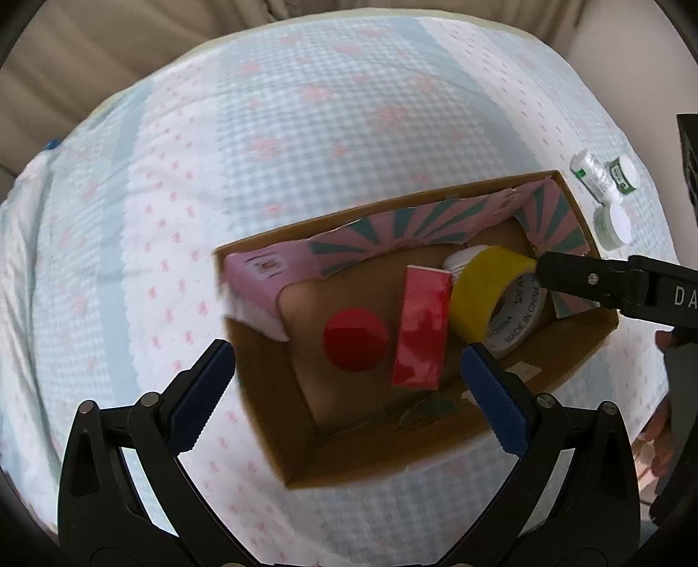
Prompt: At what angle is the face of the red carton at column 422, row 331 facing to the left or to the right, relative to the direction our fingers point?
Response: Left by 1°

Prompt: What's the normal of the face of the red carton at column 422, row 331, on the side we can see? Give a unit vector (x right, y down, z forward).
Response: (0.00, -0.21, -0.98)

